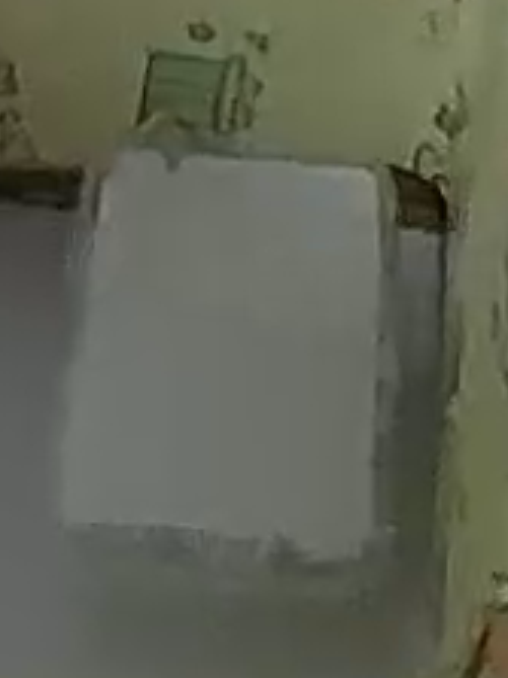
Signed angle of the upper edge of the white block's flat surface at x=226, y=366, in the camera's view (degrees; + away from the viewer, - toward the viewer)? 29
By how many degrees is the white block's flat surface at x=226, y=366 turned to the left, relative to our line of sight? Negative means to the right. -1
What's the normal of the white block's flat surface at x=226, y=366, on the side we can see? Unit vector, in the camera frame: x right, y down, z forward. x=0.02, y=-0.50, z=-0.87
